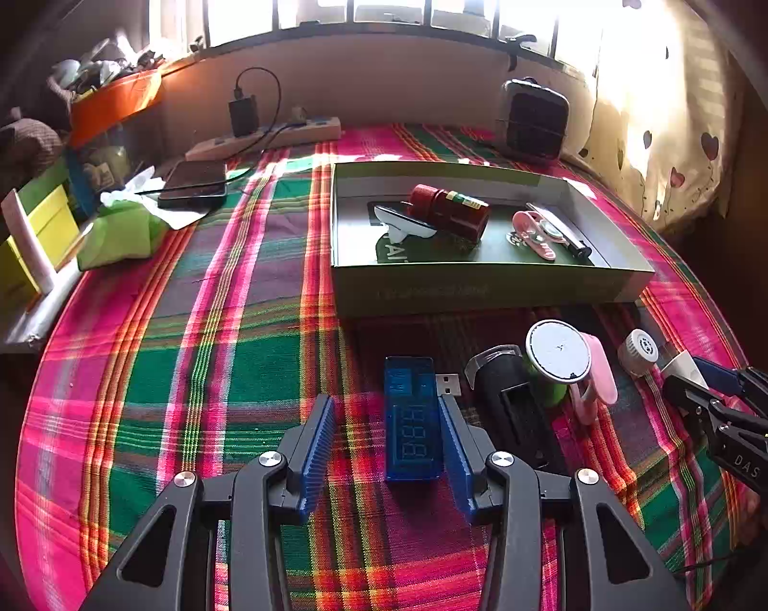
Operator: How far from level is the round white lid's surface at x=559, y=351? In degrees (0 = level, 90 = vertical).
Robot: 5°
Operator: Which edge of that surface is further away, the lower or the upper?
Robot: upper
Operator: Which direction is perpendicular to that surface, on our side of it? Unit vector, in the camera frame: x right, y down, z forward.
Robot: x=-0.05, y=-0.68, z=-0.74
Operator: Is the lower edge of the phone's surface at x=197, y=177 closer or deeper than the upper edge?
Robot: closer
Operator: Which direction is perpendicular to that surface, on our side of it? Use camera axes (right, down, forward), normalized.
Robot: x=0.31, y=-0.75, z=-0.58
